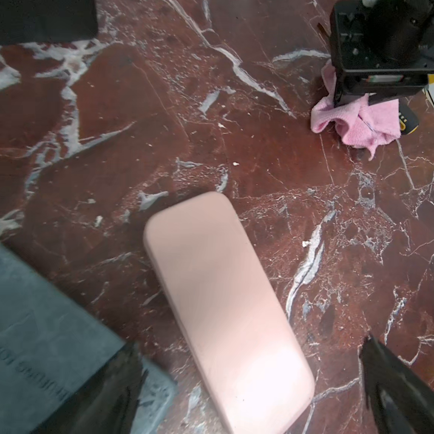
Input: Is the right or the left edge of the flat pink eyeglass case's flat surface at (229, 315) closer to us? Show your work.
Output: Normal (right, down, forward): [0.26, -0.27, -0.93]
Result: the left edge
